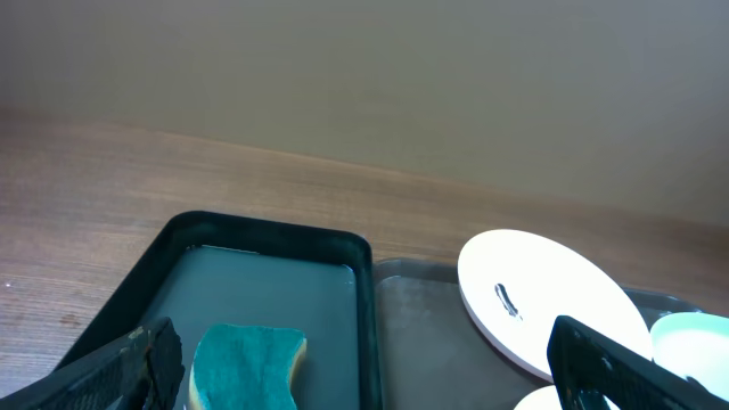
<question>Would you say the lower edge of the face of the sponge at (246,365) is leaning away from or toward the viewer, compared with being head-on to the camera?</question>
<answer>toward</answer>
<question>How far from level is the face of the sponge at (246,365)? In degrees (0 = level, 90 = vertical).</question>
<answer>2°</answer>
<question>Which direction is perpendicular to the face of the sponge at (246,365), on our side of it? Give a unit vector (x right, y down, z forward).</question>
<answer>[0.21, -0.84, -0.50]</answer>
